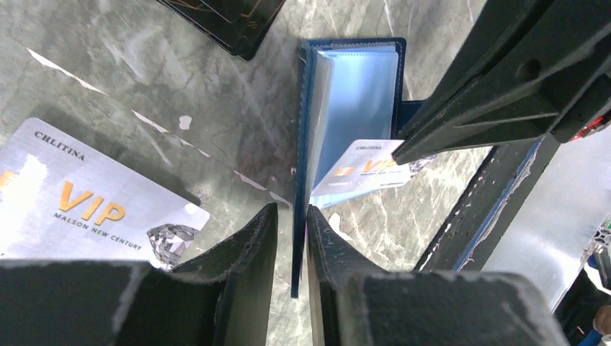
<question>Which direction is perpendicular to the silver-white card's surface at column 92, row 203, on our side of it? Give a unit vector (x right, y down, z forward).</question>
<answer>x=0.52, y=0.31, z=-0.80</answer>
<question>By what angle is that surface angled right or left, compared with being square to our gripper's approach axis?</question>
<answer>35 degrees right</answer>
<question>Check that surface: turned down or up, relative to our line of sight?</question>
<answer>down</answer>
